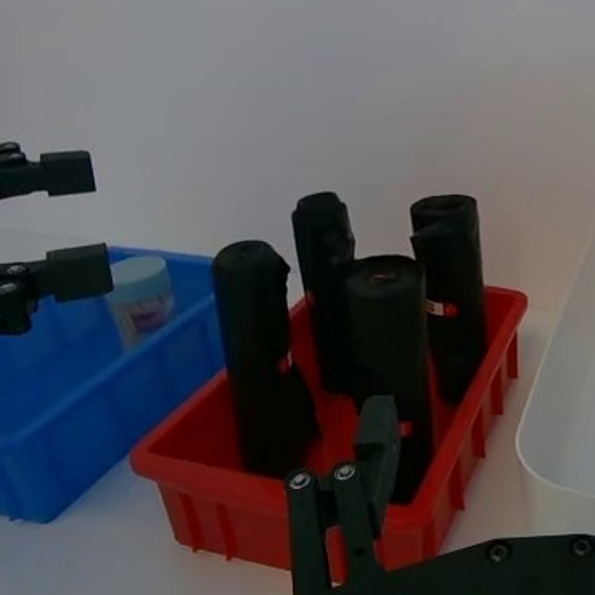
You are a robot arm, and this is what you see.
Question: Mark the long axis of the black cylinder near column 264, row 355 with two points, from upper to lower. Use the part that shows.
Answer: column 243, row 241 and column 286, row 475

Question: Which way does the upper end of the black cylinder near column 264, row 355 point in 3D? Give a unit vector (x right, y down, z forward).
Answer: x=-0.14, y=-0.86, z=-0.49

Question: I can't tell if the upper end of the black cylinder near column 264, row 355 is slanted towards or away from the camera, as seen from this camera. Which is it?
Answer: towards

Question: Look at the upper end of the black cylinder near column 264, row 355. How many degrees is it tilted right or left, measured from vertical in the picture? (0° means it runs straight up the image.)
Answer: 10 deg left

